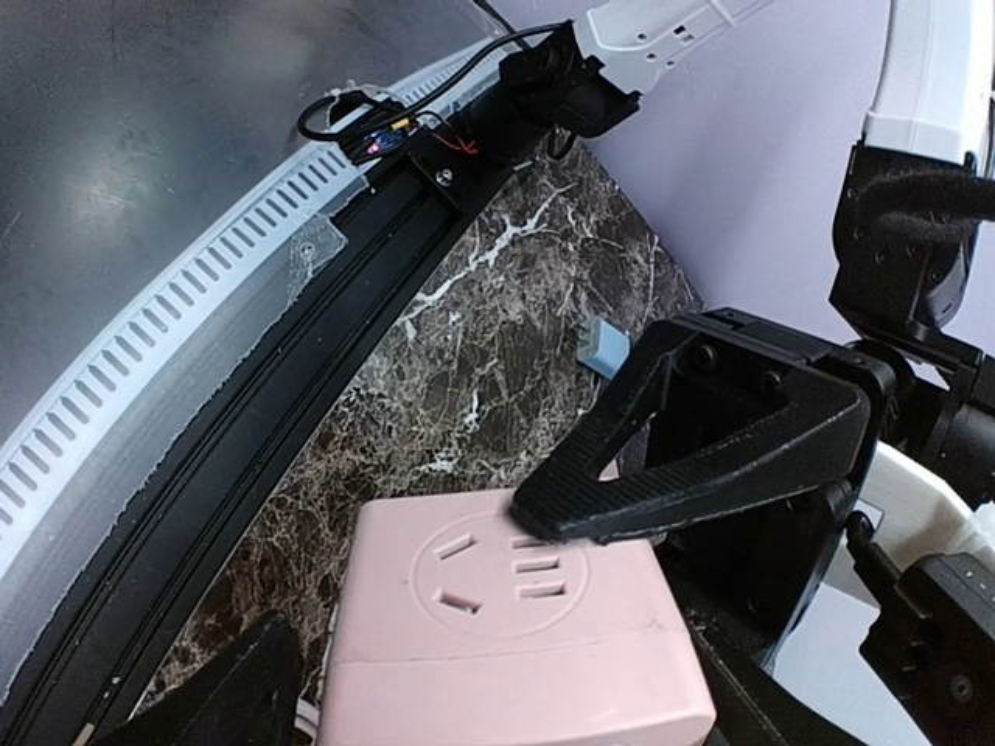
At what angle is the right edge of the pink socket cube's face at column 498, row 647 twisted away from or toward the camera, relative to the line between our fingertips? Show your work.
Normal (right, down, forward): (-0.08, -0.88, -0.47)
Line between the fingertips: (1.00, -0.01, 0.02)
Result: 5° toward
